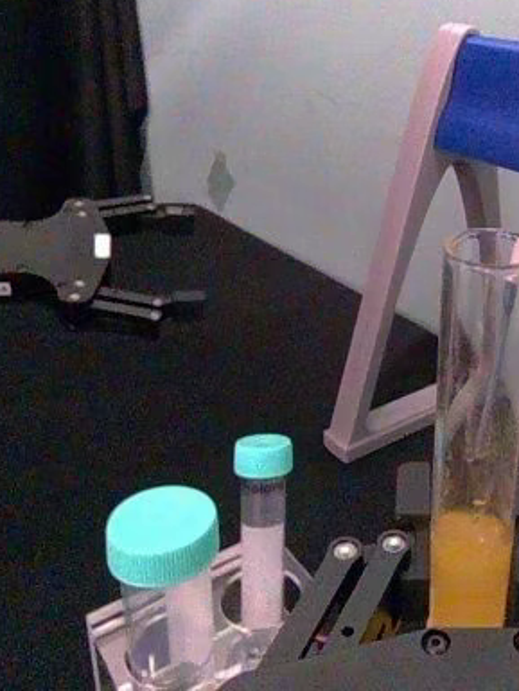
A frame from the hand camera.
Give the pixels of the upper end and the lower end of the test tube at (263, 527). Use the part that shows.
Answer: (263, 434) and (262, 628)
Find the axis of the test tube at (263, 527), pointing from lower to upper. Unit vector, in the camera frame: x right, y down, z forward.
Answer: (0.00, -0.98, -0.19)
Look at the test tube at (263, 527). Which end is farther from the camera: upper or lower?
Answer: Lower
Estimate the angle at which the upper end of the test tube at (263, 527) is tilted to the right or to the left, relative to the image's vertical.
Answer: 0°
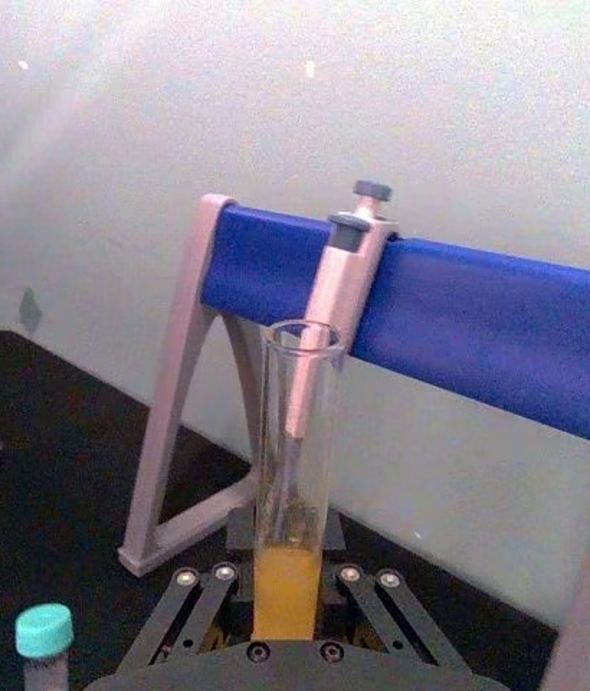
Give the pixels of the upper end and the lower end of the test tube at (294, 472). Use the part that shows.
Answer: (303, 321) and (283, 641)
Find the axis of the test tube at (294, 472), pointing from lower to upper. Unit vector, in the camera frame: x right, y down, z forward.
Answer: (0.05, -0.91, -0.41)
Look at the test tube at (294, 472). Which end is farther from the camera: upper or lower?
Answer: Lower
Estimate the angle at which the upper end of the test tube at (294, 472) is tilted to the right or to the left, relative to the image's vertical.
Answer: Right by 4°
